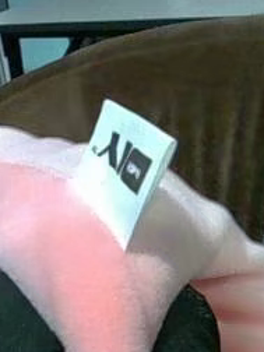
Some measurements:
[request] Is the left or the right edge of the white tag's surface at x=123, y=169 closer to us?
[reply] the right edge
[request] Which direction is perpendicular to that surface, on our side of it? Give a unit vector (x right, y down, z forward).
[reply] [-0.74, -0.26, -0.62]
